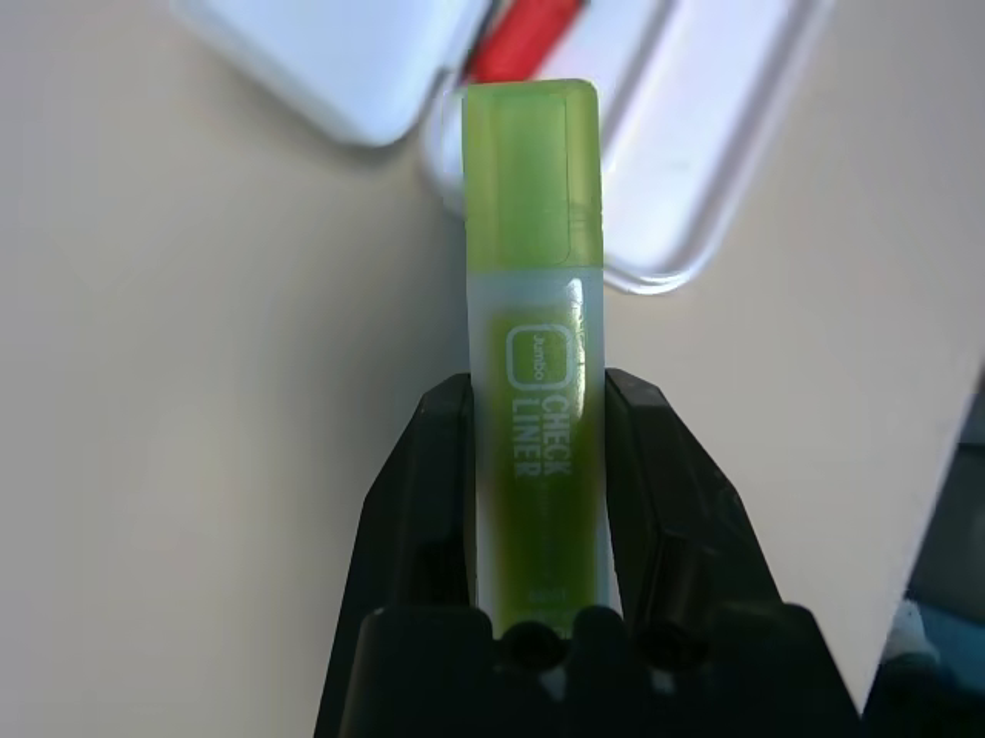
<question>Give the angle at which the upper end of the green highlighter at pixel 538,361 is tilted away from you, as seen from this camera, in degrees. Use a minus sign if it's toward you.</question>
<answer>-6</answer>
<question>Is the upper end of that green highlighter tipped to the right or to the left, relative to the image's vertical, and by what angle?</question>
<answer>1° to the left</answer>
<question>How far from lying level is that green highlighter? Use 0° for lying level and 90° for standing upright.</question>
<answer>8°</answer>
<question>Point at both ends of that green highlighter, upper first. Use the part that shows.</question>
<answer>531,82 and 545,635</answer>
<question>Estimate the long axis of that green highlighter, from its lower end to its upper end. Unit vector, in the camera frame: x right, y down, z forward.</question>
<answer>x=-0.03, y=-0.99, z=-0.10</answer>
